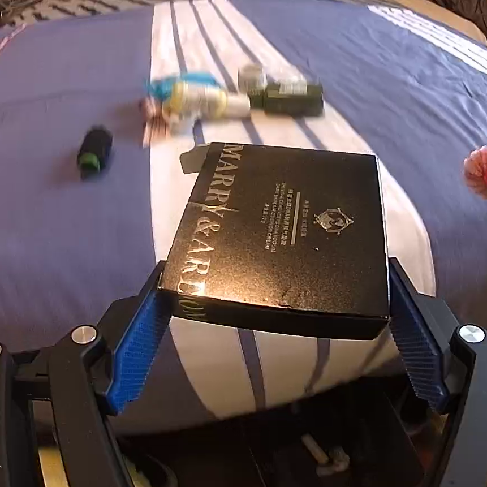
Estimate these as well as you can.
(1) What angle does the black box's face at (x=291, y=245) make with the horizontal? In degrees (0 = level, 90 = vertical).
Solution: 9°
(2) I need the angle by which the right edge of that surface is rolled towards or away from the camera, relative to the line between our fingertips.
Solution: 2° away
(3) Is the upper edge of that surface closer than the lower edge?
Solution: no
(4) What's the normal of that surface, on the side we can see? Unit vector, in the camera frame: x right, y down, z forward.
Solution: (-0.03, -0.52, -0.85)
